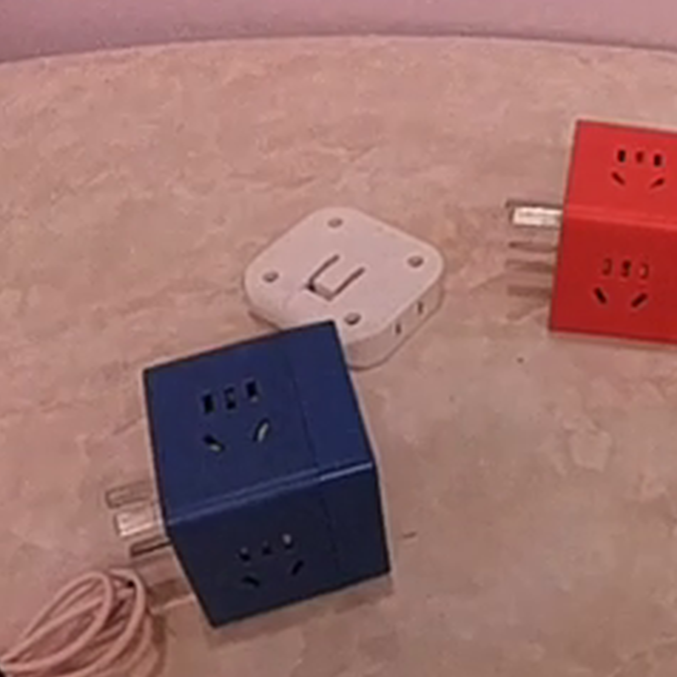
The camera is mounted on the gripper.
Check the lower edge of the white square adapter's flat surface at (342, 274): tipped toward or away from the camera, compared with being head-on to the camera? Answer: toward the camera
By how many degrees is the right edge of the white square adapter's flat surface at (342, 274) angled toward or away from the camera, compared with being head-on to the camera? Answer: toward the camera by 8°
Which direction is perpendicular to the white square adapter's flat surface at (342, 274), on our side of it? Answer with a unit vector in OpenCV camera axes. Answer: x=-0.10, y=-0.68, z=-0.73
